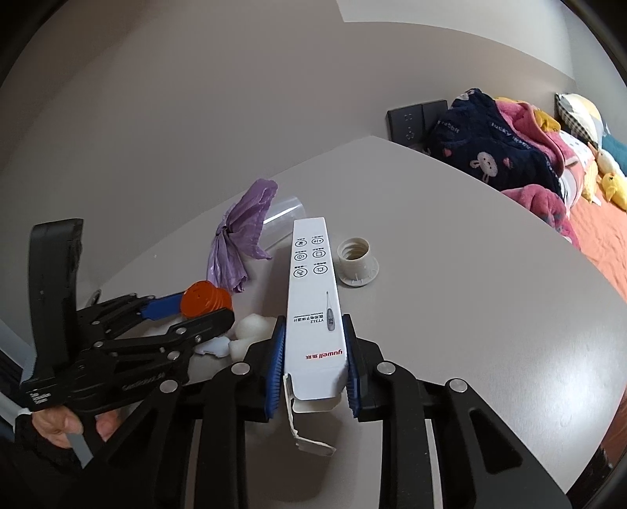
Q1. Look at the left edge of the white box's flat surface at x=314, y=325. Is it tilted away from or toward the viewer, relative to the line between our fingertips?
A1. away

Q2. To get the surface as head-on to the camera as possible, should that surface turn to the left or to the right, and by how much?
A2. turn it 13° right

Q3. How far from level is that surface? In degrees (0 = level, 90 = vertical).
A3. 15°

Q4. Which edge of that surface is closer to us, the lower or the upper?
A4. lower

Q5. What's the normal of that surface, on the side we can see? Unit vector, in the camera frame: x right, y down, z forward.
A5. (-0.17, -0.84, -0.52)

